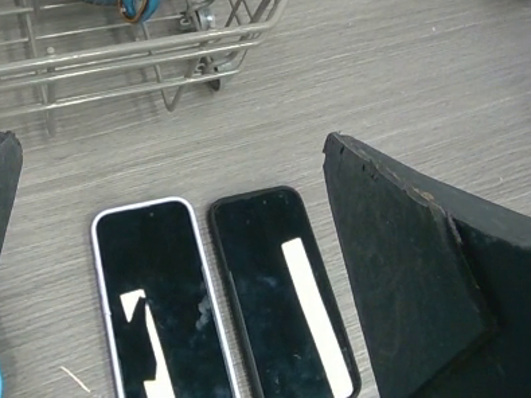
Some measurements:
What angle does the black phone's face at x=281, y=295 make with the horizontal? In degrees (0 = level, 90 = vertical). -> 0°.
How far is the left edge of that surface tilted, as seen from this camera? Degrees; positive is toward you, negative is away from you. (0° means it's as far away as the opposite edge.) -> 21
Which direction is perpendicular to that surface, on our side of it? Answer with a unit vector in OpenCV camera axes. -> x=0.33, y=-0.25, z=-0.91
